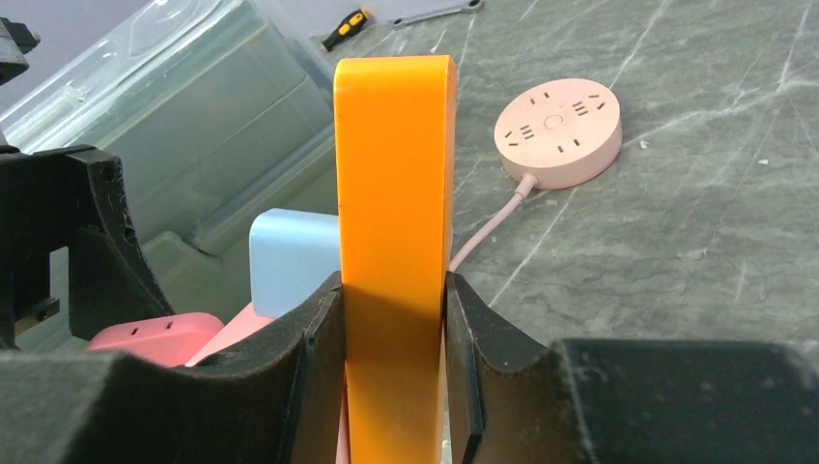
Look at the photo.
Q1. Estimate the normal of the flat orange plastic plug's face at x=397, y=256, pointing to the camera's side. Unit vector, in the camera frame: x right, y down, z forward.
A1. x=-0.06, y=0.36, z=-0.93

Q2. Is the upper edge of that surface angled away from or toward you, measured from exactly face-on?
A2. toward

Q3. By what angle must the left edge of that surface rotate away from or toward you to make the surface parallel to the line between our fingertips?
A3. turn it 2° toward me

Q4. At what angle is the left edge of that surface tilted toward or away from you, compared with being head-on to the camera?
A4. 5° away

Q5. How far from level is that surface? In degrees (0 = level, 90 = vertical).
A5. 59°

